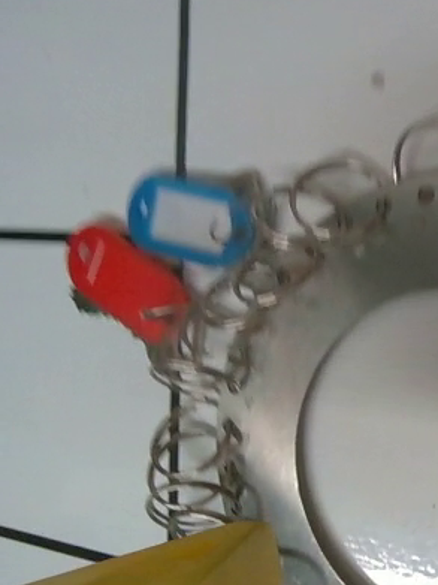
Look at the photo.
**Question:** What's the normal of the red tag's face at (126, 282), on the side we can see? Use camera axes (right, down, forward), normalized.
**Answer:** x=-0.68, y=-0.01, z=-0.73

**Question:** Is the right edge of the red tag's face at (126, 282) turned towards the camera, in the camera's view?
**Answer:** yep

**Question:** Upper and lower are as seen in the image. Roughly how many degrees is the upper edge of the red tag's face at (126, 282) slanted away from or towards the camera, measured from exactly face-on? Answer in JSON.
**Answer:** {"direction": "away", "degrees": 2}

